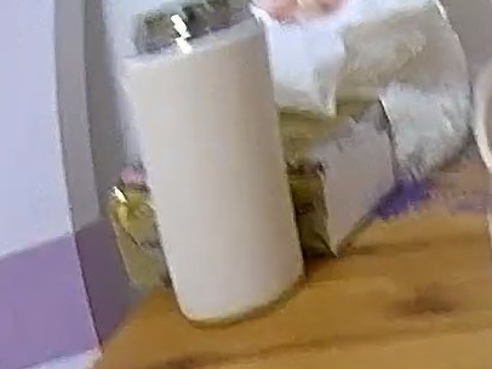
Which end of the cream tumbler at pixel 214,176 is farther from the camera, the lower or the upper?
lower
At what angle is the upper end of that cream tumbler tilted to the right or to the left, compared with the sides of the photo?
12 deg left
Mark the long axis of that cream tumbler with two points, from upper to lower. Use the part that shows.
189,35 and 247,317
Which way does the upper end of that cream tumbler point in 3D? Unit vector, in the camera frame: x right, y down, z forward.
(-0.25, -0.93, -0.28)
